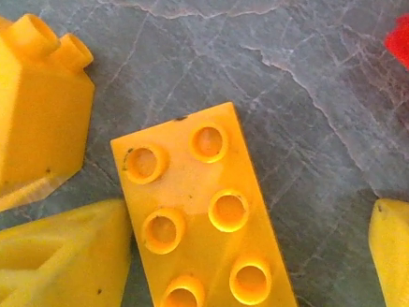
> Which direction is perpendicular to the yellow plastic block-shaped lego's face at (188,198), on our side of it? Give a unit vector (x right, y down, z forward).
x=-0.13, y=0.07, z=-0.99
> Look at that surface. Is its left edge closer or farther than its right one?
Farther
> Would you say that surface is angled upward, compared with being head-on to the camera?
No
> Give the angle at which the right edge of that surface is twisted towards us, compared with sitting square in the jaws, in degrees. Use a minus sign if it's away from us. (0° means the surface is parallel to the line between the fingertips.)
0
